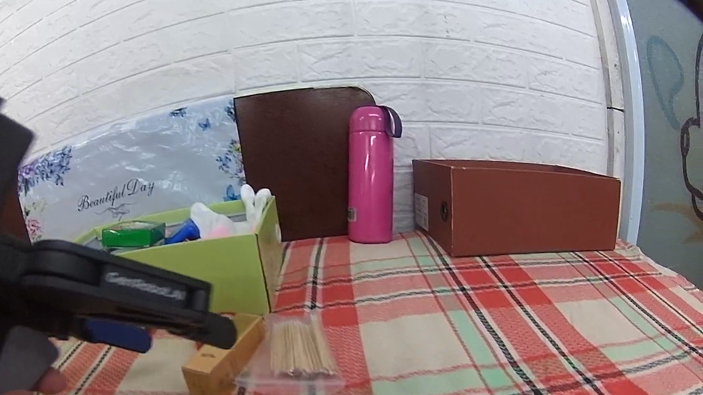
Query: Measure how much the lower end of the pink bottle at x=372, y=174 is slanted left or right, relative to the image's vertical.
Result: left by 1°
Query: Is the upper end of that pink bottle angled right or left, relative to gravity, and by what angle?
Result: right by 6°
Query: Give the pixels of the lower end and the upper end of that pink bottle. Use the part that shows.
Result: x=370, y=243 and x=373, y=105
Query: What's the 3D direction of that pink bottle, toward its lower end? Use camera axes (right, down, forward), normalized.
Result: [-0.03, 1.00, -0.02]
